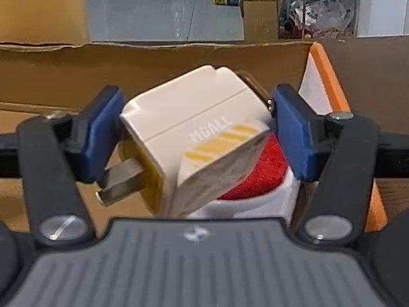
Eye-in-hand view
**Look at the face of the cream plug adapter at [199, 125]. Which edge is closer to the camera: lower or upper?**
The lower edge.

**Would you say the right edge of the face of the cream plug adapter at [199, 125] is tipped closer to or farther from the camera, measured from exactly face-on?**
Farther.

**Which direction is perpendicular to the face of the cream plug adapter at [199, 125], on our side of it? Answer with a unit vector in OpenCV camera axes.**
(0.21, -0.51, -0.84)

